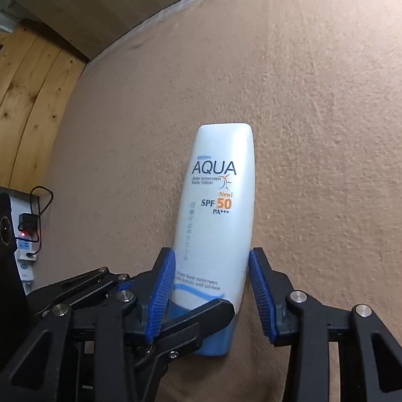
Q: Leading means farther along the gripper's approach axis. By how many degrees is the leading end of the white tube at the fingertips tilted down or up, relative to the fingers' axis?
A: 64° up.
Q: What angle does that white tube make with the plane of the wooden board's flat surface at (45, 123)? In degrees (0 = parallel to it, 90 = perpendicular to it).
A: 5°.
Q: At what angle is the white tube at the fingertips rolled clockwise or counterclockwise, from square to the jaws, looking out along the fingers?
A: 7° clockwise.
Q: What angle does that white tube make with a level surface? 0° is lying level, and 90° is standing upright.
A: 2°.
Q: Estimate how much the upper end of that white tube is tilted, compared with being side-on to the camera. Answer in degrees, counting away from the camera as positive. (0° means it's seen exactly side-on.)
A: 5
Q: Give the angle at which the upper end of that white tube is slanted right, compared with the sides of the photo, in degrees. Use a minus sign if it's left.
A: 6
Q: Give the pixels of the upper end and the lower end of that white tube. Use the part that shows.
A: (223, 120) and (201, 321)
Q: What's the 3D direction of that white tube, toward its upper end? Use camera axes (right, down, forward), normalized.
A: [0.12, -0.98, 0.16]
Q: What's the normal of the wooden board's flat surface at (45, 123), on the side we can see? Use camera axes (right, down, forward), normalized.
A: [0.65, 0.05, -0.76]
